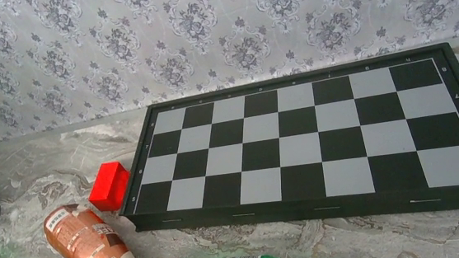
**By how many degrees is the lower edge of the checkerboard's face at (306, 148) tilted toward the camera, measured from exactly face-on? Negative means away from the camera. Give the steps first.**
Normal (right, down, forward): [-0.26, -0.69, -0.68]
Result: 40

